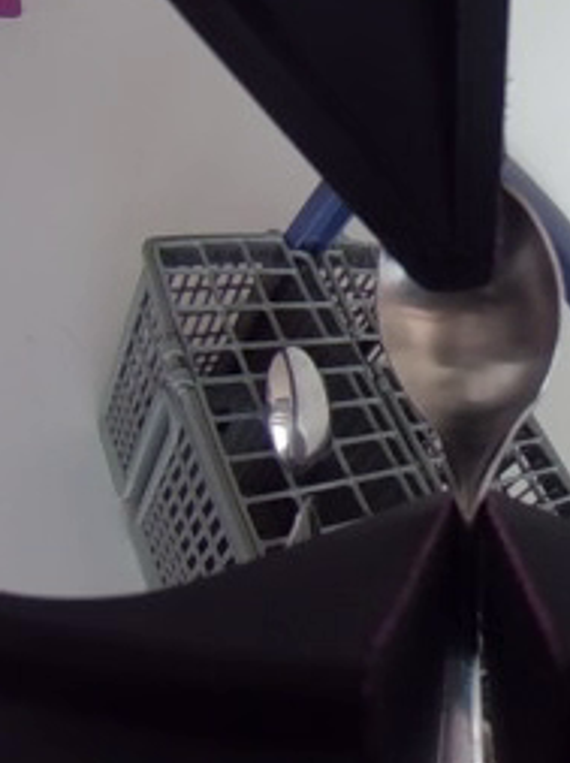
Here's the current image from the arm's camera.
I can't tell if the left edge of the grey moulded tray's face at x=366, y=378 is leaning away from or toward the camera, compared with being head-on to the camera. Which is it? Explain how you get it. Normal (right, down, forward): [0.34, -0.57, -0.74]
Result: Toward the camera
